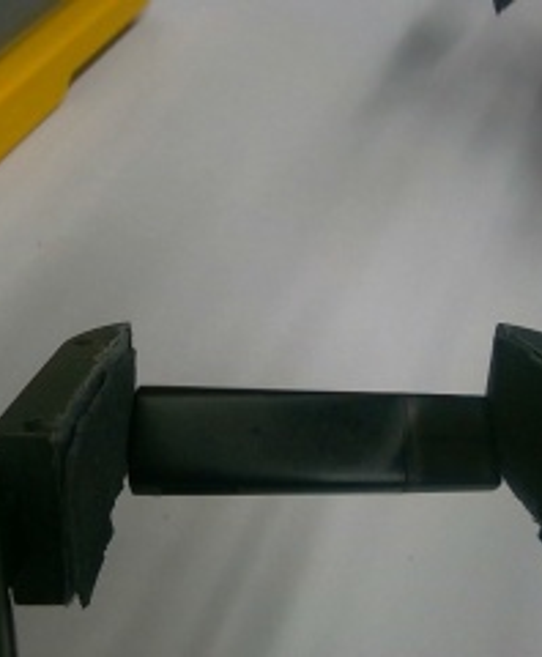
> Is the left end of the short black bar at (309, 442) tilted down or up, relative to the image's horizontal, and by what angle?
0 degrees
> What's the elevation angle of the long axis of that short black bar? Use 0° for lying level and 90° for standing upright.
6 degrees
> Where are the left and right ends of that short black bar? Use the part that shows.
(130, 441) and (496, 443)
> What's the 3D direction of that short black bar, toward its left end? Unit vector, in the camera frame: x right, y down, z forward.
x=-1.00, y=-0.01, z=-0.05
